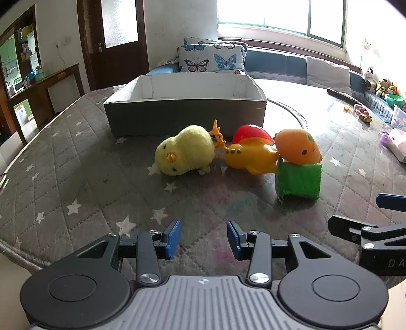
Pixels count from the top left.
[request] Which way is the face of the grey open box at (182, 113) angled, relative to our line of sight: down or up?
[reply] Down
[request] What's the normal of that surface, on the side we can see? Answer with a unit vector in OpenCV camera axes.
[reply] [-0.05, 0.68, -0.73]
